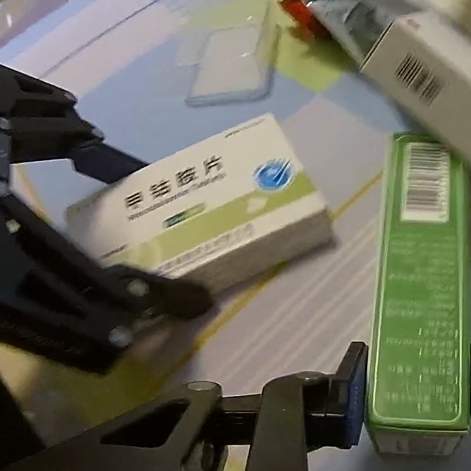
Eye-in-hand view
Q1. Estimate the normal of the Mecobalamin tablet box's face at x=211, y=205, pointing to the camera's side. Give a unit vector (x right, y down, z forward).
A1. [-0.27, -0.51, -0.82]

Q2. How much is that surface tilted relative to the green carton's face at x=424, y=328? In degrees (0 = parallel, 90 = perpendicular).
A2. 7 degrees

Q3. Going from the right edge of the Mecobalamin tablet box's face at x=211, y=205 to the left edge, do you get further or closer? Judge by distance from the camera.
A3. Further

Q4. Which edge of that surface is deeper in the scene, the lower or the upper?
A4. Upper

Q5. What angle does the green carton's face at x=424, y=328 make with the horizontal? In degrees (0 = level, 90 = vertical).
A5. 5 degrees

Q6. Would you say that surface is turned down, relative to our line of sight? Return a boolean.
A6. False

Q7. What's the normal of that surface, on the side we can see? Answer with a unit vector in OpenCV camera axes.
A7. [-0.28, -0.60, -0.75]

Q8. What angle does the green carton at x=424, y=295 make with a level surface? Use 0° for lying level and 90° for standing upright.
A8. 8 degrees

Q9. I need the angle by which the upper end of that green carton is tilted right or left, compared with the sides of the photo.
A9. Right by 2 degrees

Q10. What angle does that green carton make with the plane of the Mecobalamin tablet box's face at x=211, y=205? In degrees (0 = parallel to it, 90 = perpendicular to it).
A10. 9 degrees

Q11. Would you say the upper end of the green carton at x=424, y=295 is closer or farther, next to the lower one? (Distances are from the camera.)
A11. Farther

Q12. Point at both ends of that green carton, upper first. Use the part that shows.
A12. x=430, y=134 and x=417, y=455

